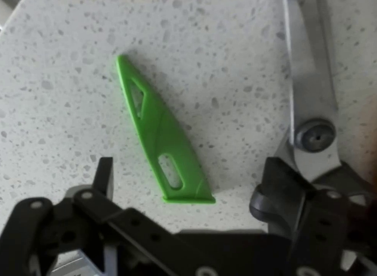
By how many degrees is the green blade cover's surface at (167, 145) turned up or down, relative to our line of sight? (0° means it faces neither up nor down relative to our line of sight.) 24 degrees down
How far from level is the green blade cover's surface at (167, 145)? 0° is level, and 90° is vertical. 10 degrees
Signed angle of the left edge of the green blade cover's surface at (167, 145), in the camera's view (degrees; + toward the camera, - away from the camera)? 14
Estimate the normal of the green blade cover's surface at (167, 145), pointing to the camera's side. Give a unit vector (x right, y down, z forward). [0.29, 0.38, -0.88]
